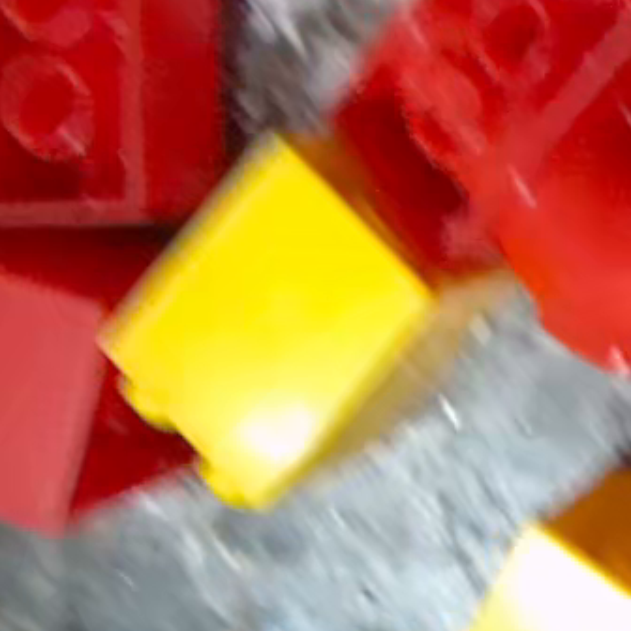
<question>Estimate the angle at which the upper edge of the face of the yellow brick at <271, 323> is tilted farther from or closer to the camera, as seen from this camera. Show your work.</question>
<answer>Normal (right, down, forward): x=-0.50, y=0.14, z=-0.86
Result: Closer to the camera by 10 deg</answer>
